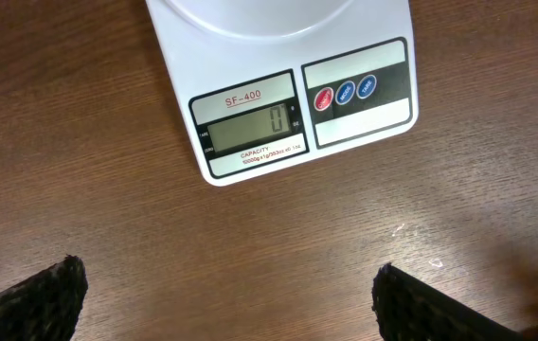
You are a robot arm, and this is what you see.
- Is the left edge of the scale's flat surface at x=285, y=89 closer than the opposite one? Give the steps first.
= Normal (right, down, forward): x=0.18, y=0.29, z=-0.94
Result: yes
